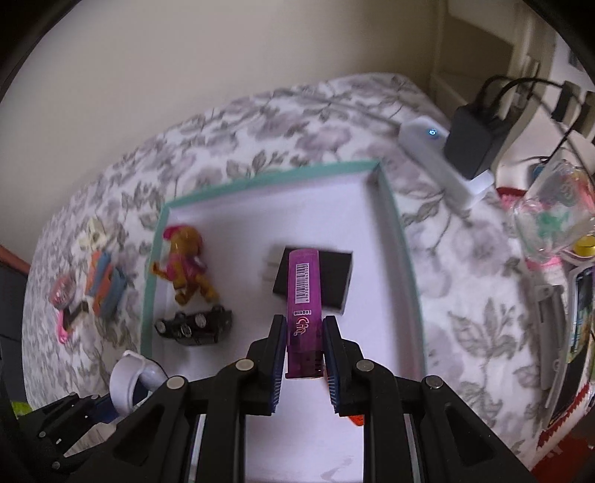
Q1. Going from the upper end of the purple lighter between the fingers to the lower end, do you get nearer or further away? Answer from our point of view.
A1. nearer

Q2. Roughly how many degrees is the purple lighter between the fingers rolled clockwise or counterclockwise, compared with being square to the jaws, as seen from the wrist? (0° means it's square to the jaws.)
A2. counterclockwise by 3 degrees

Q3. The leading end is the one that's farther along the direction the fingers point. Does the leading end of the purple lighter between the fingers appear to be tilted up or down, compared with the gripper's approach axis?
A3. up

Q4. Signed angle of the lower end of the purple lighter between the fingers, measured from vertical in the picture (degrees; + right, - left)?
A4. 3

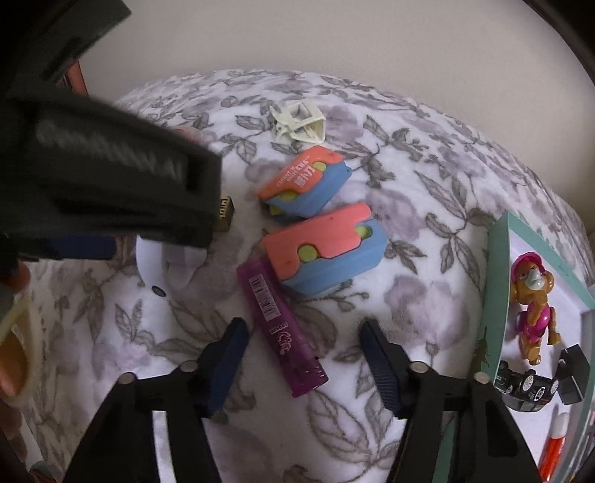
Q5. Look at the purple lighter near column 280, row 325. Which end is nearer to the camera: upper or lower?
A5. the lower end

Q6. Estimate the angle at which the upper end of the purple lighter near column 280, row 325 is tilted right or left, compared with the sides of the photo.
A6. left by 27 degrees

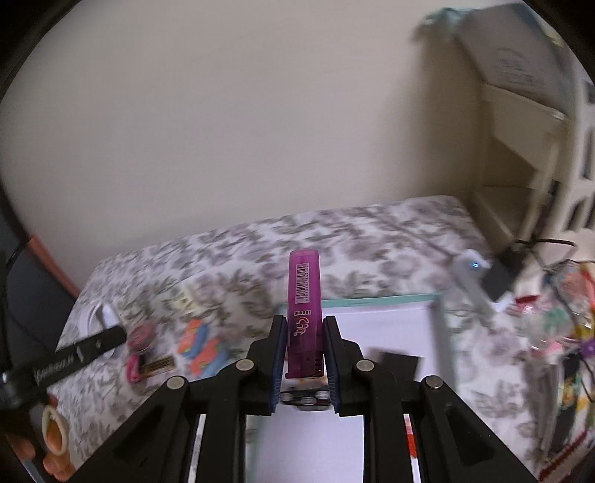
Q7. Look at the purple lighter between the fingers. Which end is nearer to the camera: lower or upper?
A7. the lower end

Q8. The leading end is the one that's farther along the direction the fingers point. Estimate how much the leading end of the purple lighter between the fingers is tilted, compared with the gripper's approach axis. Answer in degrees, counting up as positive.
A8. 42

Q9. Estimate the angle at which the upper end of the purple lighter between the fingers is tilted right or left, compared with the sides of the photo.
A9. right by 1 degree

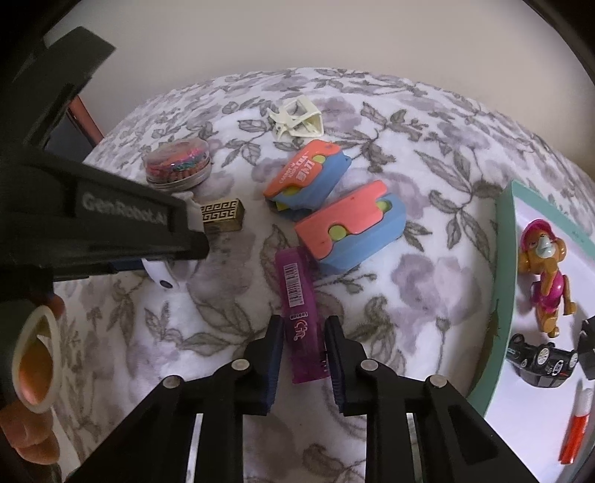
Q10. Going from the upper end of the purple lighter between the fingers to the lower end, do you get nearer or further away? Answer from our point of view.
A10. nearer

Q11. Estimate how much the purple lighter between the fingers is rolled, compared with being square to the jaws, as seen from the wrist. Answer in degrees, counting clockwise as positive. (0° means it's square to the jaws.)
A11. -14

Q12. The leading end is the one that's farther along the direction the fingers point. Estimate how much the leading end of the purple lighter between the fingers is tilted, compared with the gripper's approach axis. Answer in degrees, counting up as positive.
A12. 49

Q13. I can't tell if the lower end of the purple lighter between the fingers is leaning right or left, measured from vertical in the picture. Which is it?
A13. right

